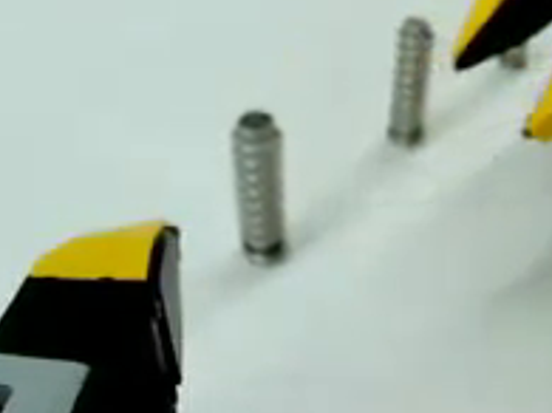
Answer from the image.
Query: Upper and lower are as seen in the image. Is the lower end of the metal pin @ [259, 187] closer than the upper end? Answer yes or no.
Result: no
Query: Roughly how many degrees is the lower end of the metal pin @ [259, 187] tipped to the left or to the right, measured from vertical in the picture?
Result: 4° to the right
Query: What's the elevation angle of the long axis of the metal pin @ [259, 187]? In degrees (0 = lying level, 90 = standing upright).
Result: 90°
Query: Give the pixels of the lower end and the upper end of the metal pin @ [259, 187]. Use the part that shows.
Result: [265, 261] and [255, 111]
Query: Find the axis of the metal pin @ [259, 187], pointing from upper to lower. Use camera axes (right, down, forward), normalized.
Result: x=0.02, y=0.71, z=0.71
